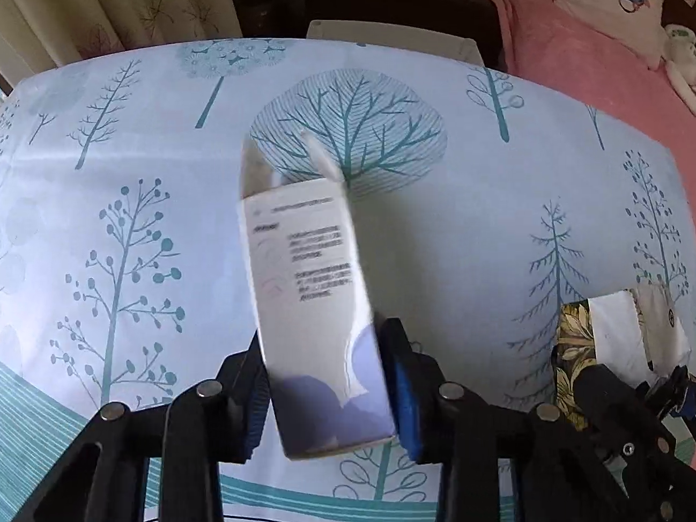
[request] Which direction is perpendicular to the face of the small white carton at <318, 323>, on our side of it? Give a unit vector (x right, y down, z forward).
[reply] (0.05, -0.22, -0.97)
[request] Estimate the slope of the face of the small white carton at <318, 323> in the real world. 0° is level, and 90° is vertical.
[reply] 3 deg
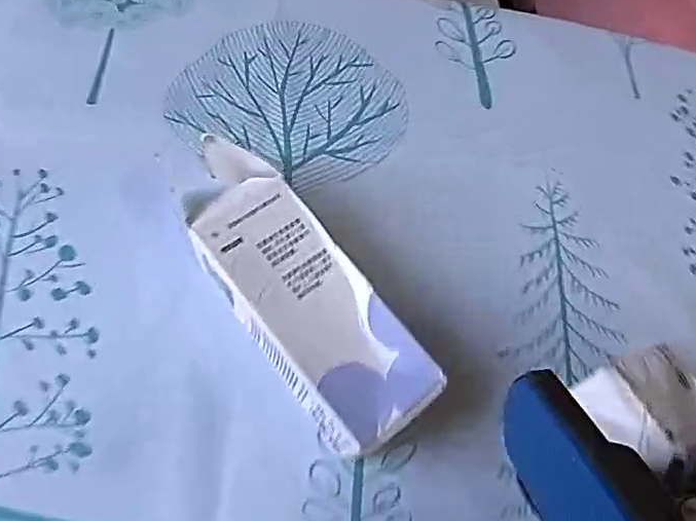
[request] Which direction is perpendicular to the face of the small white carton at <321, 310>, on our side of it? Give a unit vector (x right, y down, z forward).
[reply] (0.20, -0.39, -0.90)
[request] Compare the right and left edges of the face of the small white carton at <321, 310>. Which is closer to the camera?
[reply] the left edge
